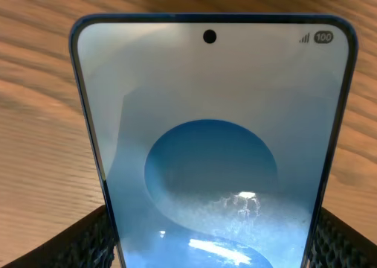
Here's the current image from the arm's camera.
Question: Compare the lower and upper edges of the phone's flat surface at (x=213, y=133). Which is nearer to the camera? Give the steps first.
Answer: Normal (right, down, forward): (-0.13, 0.39, -0.91)
Result: Upper.

